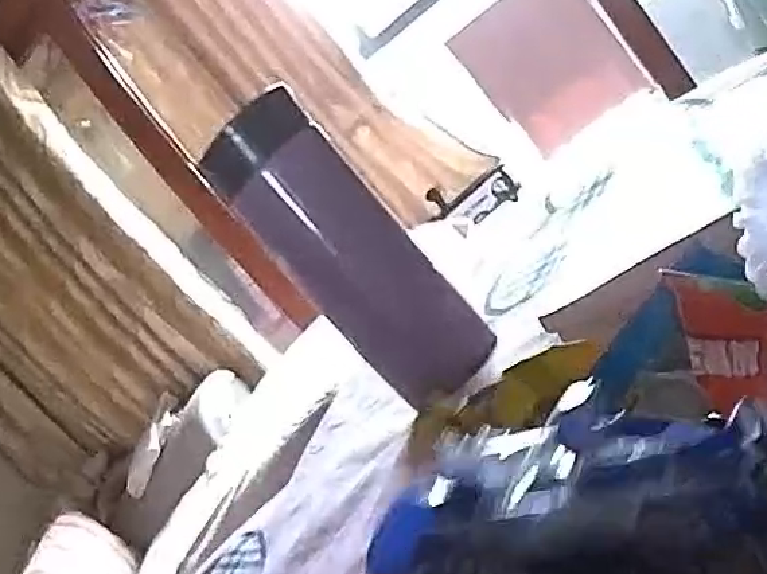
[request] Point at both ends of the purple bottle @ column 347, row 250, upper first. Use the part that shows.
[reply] column 237, row 111 and column 465, row 386
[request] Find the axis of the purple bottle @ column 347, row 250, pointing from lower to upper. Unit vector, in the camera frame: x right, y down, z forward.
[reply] (-0.68, -0.74, -0.06)
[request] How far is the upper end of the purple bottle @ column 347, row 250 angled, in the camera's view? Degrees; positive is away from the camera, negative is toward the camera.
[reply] 0
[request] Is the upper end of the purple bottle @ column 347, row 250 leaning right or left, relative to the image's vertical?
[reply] Left.
